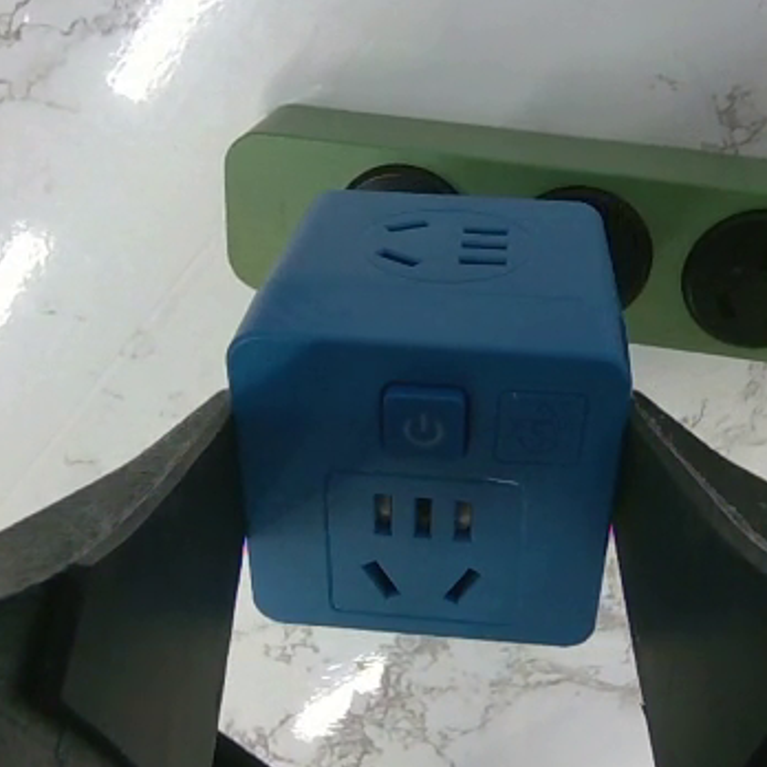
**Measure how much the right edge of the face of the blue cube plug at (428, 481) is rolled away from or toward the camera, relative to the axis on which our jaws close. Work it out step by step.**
Normal (right, down, forward): [-0.15, 0.50, -0.85]
Line between the fingertips: [1.00, 0.00, -0.06]
Result: toward the camera by 5 deg

